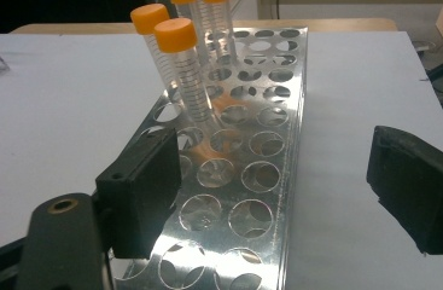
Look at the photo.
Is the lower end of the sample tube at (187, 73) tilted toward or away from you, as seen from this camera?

Away.

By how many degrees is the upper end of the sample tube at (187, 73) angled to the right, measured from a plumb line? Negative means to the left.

-1

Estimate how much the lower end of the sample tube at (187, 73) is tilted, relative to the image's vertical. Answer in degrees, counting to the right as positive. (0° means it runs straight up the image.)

18

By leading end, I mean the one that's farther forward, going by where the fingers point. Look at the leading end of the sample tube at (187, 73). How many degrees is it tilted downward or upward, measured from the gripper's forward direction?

61 degrees down.

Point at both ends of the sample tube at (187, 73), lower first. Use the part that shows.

(203, 120) and (169, 20)

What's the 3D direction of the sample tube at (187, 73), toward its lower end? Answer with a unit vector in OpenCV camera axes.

[0.20, 0.68, 0.70]

